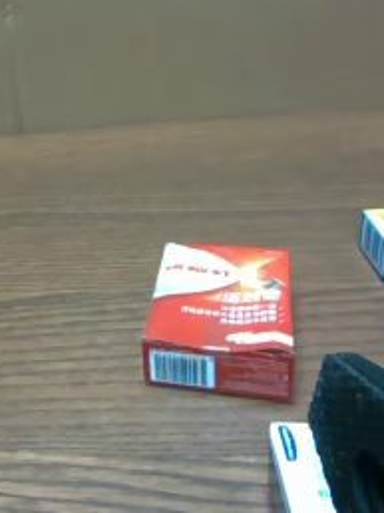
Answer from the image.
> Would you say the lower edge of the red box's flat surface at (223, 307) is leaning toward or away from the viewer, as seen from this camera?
Toward the viewer
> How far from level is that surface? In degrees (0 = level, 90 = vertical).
1 degree
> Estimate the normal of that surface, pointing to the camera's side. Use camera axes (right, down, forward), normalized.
(-0.02, -0.82, -0.58)
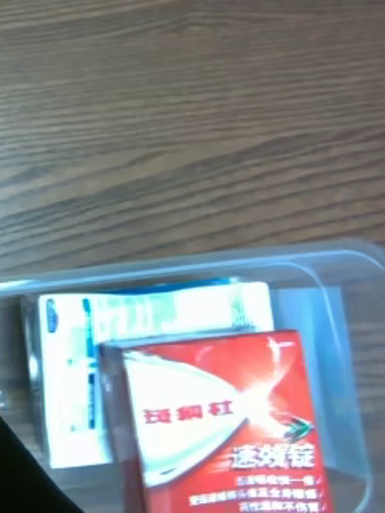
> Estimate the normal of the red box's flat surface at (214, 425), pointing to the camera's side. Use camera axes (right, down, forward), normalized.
(0.44, -0.03, -0.90)
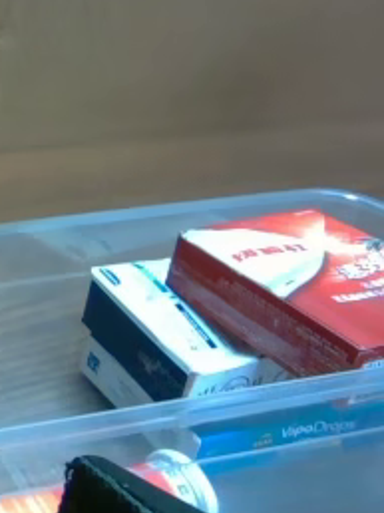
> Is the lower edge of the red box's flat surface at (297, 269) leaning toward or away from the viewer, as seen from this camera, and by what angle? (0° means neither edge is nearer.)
Toward the viewer by 58 degrees
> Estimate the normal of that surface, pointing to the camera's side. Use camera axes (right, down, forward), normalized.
(0.22, -0.82, -0.53)
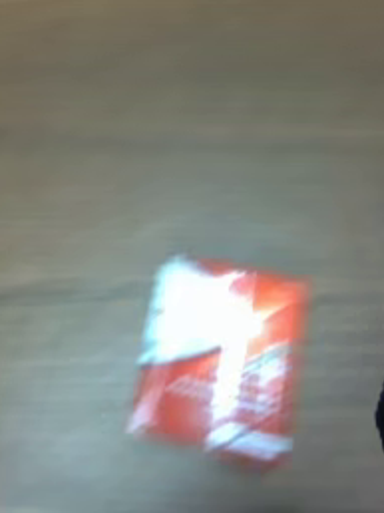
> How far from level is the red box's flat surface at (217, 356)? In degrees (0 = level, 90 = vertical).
1 degree
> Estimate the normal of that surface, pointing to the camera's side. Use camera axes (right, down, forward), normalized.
(-0.01, -0.23, -0.97)
